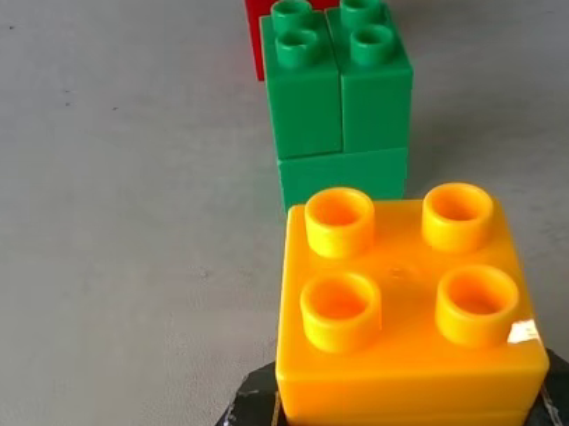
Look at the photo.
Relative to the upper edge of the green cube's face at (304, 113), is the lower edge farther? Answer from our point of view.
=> Yes
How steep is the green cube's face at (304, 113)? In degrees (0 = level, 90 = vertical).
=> 88°
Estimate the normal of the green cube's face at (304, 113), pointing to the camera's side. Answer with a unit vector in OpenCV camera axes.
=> [-0.01, 0.67, -0.74]
